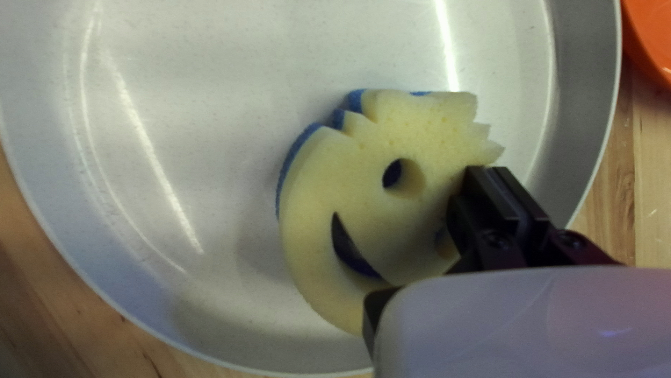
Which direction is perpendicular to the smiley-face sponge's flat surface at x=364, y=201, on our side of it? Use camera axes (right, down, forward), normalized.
[0.17, 0.23, -0.96]
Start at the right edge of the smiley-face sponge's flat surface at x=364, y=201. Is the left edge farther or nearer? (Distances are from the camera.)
Nearer.
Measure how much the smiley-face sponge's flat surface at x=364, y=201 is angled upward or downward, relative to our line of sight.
Downward by 16°.
